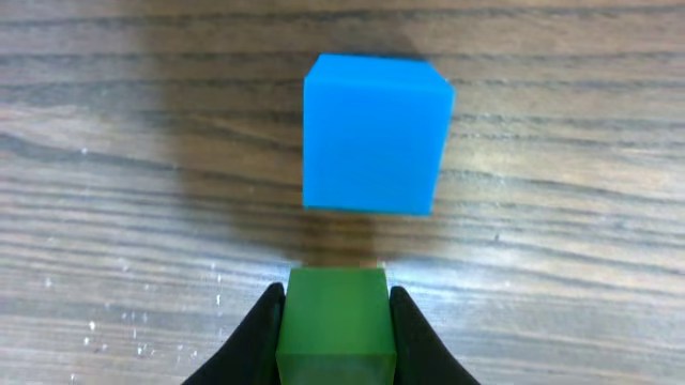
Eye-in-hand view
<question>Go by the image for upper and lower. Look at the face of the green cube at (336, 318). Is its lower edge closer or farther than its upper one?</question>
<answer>closer</answer>
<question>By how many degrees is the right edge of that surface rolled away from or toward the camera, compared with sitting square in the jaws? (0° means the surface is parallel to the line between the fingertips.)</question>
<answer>toward by 1°</answer>
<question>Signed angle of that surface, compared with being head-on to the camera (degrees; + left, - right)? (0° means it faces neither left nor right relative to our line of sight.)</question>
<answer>1</answer>
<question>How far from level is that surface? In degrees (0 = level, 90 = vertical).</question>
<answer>82°</answer>
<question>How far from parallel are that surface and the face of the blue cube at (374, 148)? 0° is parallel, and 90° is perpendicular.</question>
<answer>78°</answer>
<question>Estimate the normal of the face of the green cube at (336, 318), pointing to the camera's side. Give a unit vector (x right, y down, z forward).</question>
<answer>(0.00, -0.81, -0.59)</answer>
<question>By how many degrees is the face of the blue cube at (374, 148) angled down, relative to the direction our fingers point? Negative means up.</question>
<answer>-3</answer>
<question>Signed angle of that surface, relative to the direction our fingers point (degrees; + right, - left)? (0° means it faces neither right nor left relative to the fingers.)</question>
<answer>-4</answer>
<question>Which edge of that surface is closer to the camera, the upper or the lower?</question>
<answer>upper</answer>
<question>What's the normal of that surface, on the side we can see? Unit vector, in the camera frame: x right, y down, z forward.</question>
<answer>(-0.08, 0.41, -0.91)</answer>
